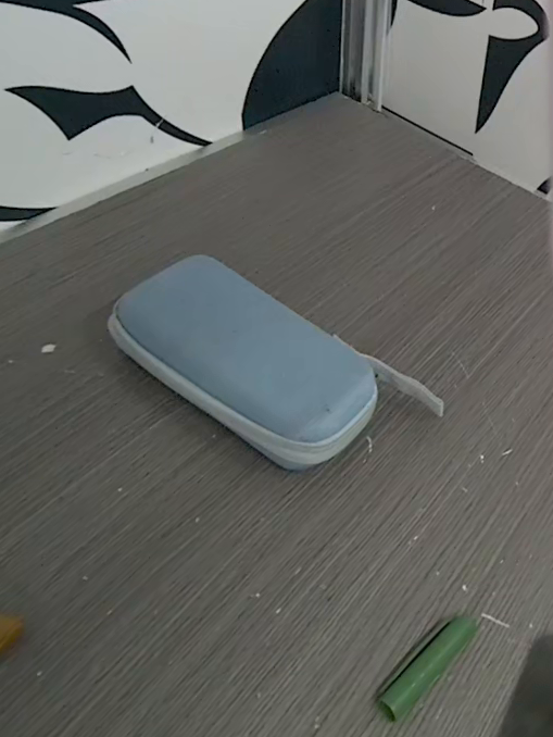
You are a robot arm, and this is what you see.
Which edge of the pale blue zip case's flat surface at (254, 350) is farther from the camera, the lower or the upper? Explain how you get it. Normal (right, down, forward): [-0.08, -0.65, -0.75]
Result: upper
